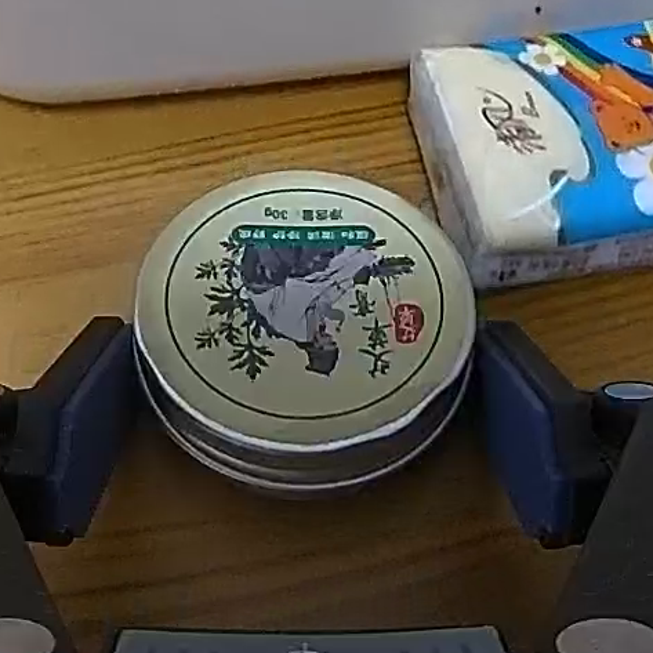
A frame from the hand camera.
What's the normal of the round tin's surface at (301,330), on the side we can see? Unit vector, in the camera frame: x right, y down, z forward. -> (0.01, -0.55, -0.84)
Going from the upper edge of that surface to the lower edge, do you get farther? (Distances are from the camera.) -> No.
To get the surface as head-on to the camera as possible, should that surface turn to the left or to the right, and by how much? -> Turn it right by 1 degree.
